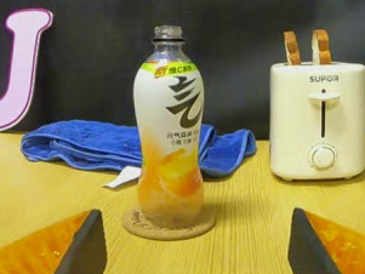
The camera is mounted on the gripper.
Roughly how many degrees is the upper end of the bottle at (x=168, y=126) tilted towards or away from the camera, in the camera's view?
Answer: towards by 20 degrees
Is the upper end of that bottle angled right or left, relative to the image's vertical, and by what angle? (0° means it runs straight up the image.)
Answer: left by 2 degrees
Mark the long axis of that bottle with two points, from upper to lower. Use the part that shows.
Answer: (x=167, y=26) and (x=173, y=227)
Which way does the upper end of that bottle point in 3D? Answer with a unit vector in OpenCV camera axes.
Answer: (-0.01, -0.94, -0.34)
